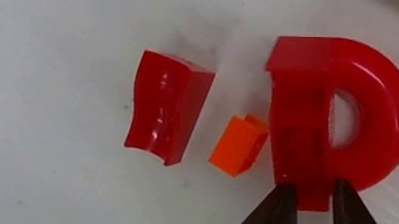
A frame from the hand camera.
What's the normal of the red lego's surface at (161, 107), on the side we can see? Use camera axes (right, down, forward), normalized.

[-0.34, 0.32, -0.89]

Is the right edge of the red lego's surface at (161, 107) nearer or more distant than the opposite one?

nearer

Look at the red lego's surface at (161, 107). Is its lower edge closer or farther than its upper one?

farther

